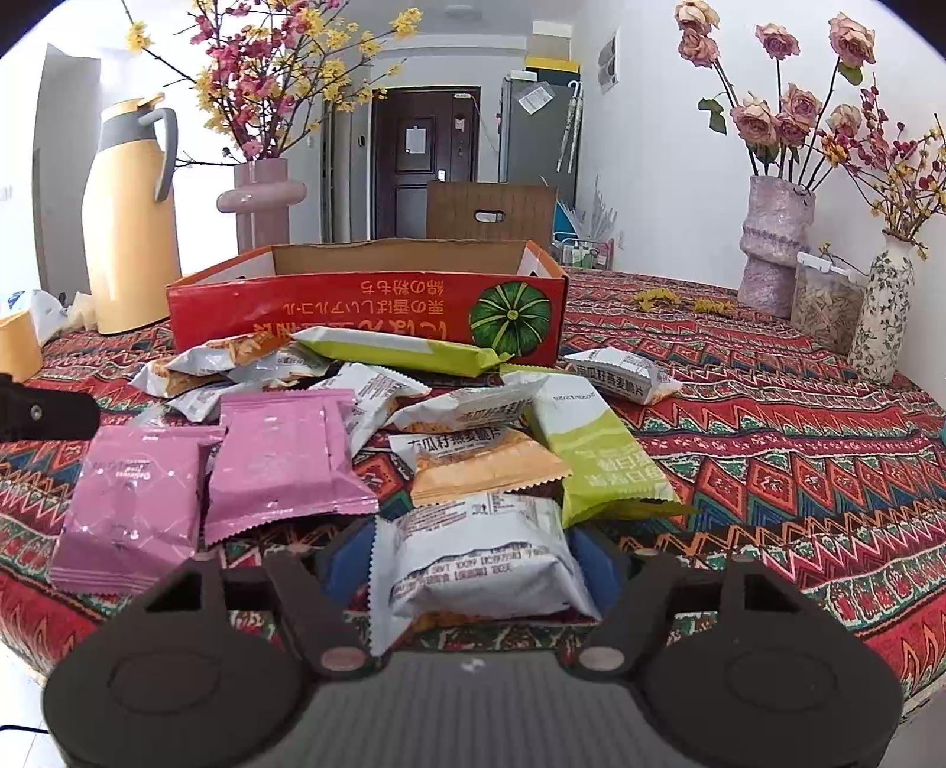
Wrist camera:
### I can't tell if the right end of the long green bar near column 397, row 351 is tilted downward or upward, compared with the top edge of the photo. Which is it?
Down

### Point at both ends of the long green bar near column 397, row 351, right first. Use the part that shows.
column 504, row 368 and column 291, row 337

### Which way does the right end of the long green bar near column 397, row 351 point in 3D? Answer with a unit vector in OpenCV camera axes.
x=0.98, y=0.16, z=0.08

